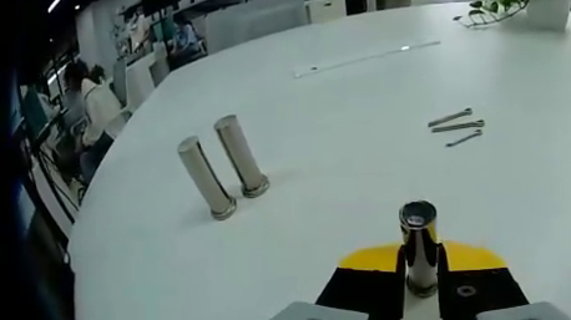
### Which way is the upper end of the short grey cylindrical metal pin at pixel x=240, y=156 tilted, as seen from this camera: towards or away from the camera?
towards the camera

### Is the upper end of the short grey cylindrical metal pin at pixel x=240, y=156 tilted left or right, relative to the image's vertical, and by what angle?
left by 26°

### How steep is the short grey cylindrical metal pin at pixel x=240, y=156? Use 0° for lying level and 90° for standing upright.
89°

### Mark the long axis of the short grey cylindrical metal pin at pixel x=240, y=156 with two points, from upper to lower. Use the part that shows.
x=223, y=117 and x=260, y=194

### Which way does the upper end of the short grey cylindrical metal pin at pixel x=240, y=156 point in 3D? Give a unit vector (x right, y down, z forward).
(-0.33, -0.77, -0.54)

